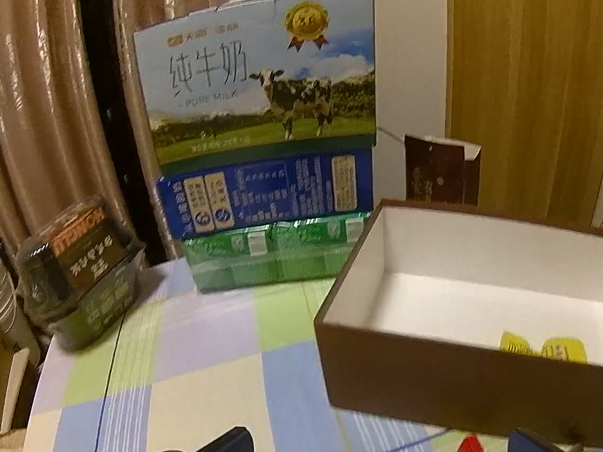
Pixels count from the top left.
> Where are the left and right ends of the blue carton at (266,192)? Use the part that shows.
(161,211) and (373,181)
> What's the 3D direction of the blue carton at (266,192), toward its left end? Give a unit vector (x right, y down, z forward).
x=-0.99, y=0.10, z=0.07
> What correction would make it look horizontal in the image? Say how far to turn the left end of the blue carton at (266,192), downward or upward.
turn it up by 8°
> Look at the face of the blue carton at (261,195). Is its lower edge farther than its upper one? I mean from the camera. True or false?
true
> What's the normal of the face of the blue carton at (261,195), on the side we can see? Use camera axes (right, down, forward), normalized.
x=-0.01, y=0.47, z=-0.88
